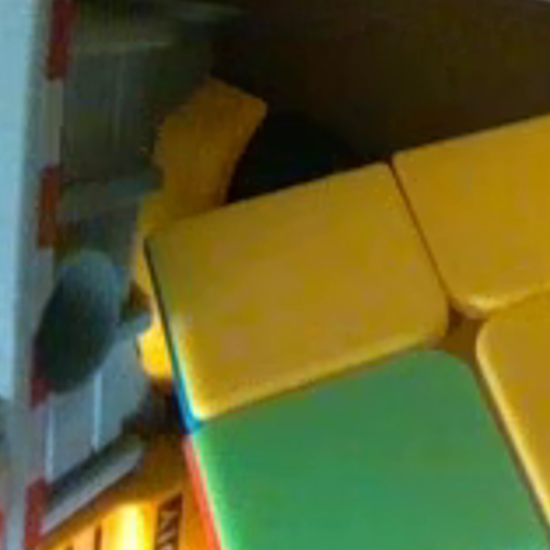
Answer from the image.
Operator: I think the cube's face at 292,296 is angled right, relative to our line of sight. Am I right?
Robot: No
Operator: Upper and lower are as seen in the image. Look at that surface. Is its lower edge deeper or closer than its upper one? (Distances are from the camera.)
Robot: Closer
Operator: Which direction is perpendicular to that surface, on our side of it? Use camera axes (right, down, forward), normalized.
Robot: [-0.27, -0.50, -0.82]
